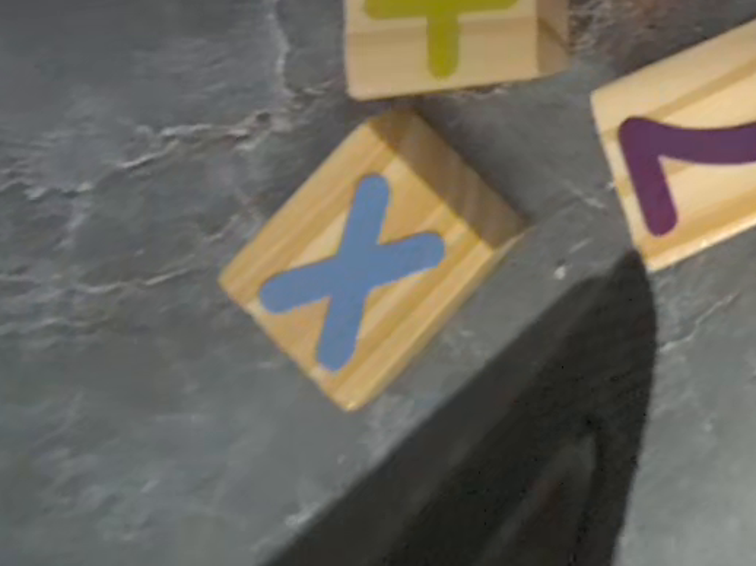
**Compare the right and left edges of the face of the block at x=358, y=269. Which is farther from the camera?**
left

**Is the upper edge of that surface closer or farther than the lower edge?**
closer

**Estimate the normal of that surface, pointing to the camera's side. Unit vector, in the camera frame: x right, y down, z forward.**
x=-0.45, y=0.25, z=-0.86

